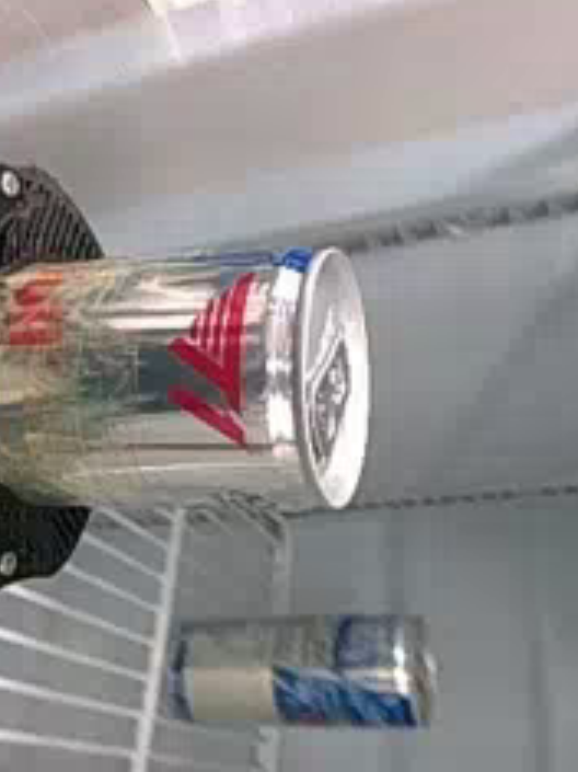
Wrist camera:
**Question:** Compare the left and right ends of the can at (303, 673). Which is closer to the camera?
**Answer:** The right end.

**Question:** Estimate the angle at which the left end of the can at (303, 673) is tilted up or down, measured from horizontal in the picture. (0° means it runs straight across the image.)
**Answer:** 1° up.

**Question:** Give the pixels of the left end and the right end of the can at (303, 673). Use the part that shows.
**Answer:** (170, 671) and (435, 675)

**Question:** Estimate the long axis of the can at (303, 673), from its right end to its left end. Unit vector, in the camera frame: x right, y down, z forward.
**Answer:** [-0.93, 0.11, 0.35]

